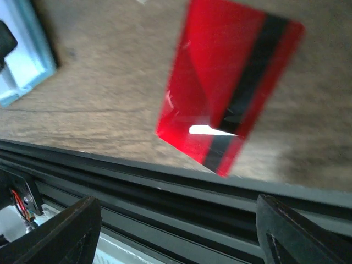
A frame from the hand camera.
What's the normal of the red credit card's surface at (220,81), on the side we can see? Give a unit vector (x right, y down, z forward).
x=-0.54, y=0.35, z=-0.77

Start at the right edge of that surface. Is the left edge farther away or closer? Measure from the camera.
farther away

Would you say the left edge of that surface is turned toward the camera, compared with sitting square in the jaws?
no

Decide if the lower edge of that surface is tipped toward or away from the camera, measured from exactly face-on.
away

